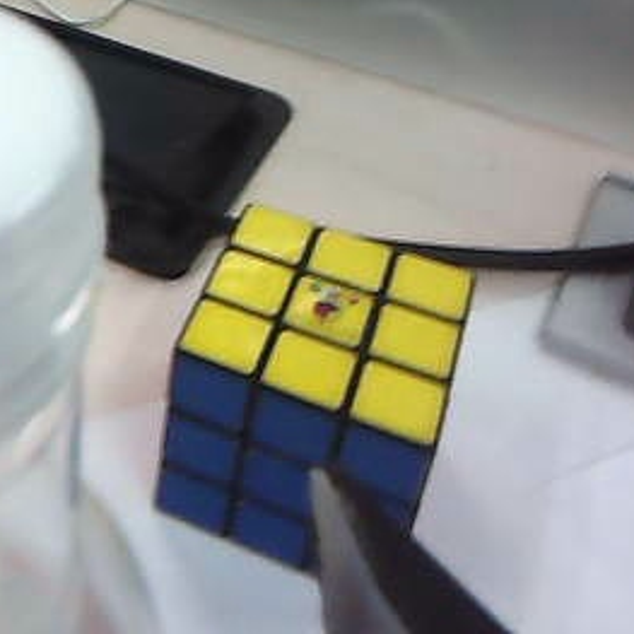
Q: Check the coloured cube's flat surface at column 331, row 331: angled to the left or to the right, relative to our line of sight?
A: Right.
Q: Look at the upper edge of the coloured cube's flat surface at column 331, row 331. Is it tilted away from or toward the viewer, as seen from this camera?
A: Away.
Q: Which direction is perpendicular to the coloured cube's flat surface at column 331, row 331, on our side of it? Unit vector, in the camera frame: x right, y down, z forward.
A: x=0.18, y=-0.68, z=-0.71
